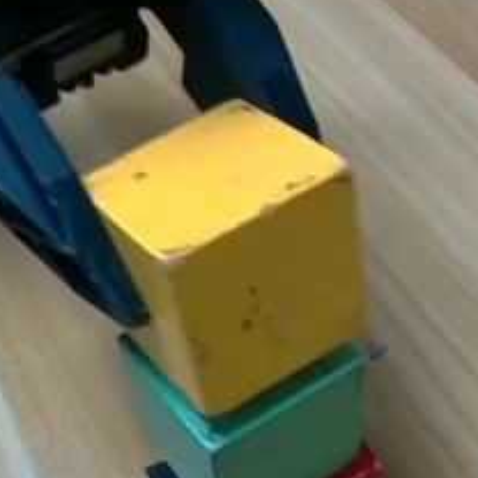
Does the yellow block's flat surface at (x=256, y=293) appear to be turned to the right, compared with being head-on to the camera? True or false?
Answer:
true
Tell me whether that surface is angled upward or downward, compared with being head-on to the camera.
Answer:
down
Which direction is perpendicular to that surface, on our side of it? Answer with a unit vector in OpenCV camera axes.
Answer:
[0.50, 0.42, -0.76]
